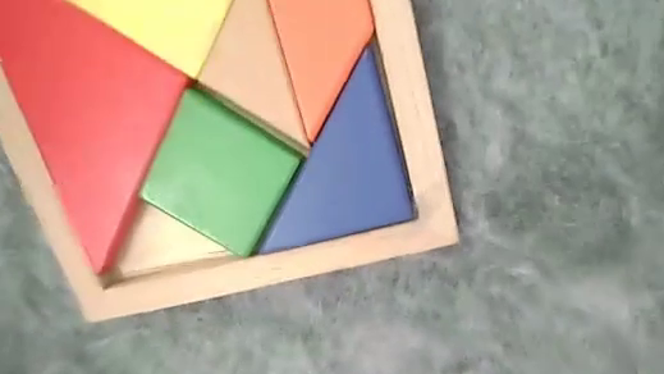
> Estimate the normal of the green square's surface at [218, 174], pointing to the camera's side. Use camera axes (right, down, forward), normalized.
x=-0.16, y=0.16, z=-0.97
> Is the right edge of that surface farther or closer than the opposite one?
Closer
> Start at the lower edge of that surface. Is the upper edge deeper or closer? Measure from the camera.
Closer
